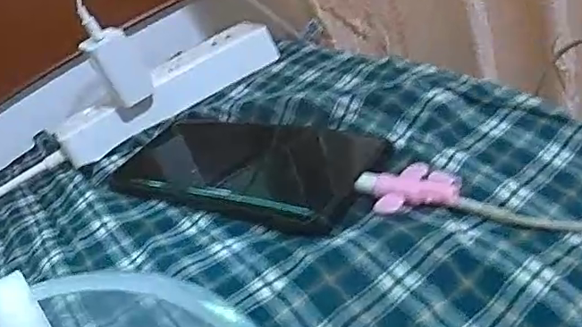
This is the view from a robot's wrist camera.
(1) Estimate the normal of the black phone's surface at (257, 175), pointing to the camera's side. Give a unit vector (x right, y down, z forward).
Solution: [-0.29, -0.82, -0.50]
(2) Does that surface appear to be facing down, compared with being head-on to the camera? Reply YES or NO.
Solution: NO
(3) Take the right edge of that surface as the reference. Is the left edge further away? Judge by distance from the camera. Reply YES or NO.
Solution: YES
